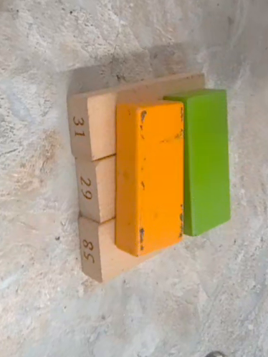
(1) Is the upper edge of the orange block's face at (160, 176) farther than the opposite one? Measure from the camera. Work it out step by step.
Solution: Normal (right, down, forward): [0.66, 0.17, -0.74]
Result: No.
